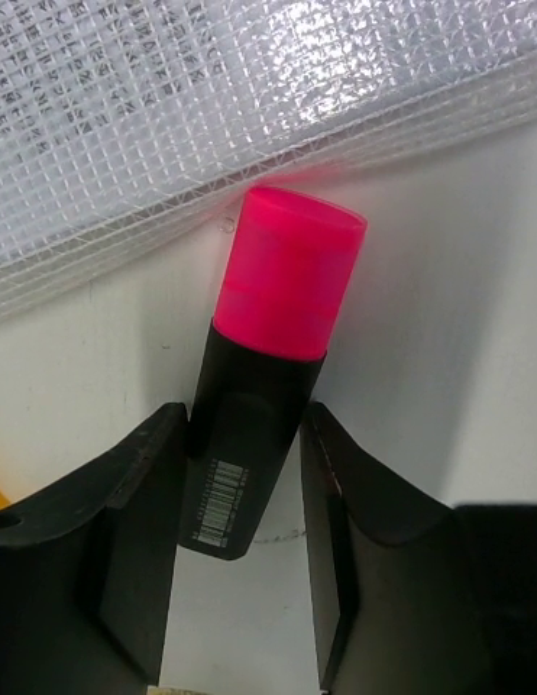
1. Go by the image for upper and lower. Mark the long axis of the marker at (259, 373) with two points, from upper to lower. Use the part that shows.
(311, 197) and (206, 553)
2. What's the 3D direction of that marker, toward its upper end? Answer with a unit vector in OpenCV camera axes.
(0.25, -0.84, -0.49)
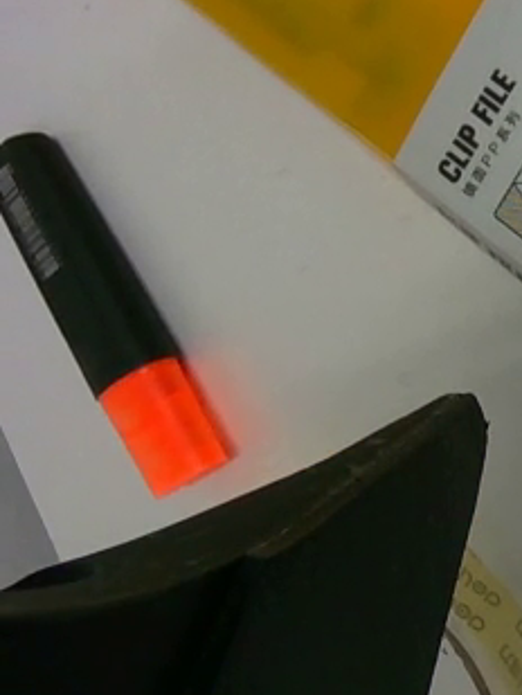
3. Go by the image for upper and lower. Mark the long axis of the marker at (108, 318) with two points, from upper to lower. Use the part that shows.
(9, 138) and (197, 480)
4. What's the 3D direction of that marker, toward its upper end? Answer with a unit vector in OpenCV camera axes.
(-0.43, -0.88, 0.18)
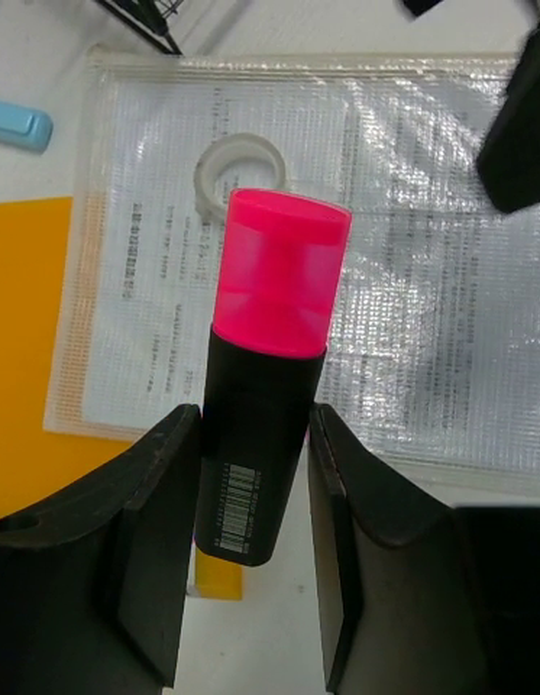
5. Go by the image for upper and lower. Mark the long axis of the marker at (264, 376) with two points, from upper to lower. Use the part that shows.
(290, 193) and (237, 563)
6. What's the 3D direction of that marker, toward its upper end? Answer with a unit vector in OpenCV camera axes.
(0.13, -0.88, -0.46)
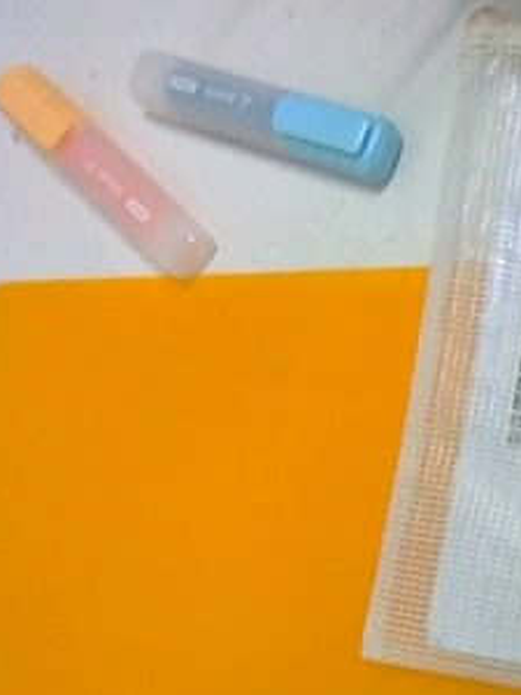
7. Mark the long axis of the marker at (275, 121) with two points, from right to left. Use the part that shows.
(399, 160) and (131, 75)
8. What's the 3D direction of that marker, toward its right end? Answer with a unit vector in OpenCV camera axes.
(0.68, 0.26, -0.69)
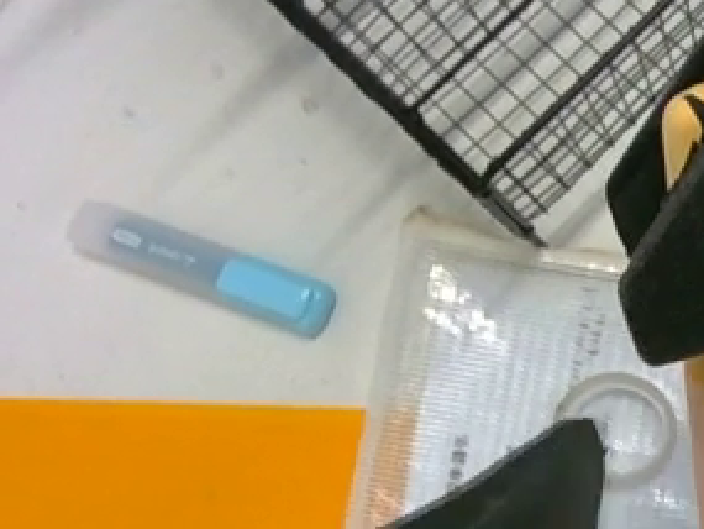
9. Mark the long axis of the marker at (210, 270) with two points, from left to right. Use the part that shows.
(72, 222) and (332, 313)
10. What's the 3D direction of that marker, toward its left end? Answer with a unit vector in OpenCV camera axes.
(-0.83, -0.30, 0.46)
